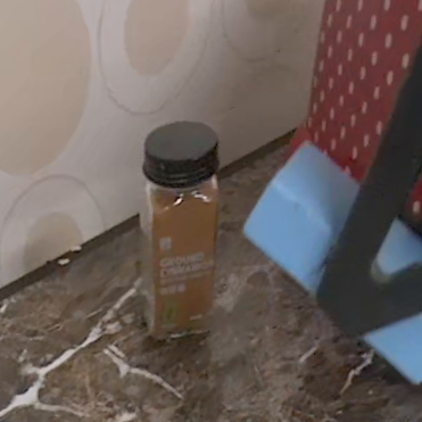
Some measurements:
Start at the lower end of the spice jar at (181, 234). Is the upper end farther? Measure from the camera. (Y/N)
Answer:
N
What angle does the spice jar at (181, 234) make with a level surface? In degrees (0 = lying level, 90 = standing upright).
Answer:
86°
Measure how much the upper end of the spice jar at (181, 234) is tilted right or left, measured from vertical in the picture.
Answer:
1° right
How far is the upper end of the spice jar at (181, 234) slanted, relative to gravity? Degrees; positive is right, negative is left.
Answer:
-2
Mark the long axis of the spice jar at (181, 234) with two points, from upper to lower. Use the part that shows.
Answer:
(182, 120) and (181, 337)
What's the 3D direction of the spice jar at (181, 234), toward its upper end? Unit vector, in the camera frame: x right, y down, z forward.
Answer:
x=-0.01, y=-0.90, z=-0.44
